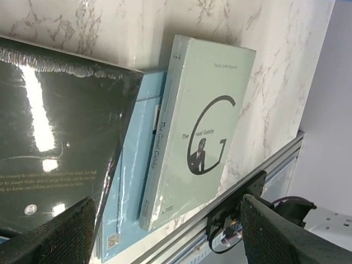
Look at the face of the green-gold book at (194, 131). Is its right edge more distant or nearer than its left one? More distant
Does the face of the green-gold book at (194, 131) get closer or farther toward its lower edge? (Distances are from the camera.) Farther
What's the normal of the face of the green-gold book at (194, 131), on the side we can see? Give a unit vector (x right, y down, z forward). (0.76, 0.34, -0.55)
